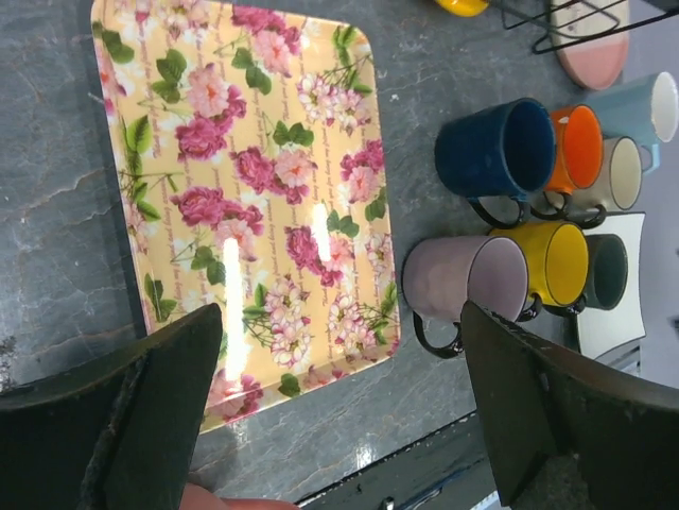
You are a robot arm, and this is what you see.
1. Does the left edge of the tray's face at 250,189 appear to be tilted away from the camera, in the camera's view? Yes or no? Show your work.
Normal (right, down, forward): [0.56, 0.05, -0.83]
Result: no
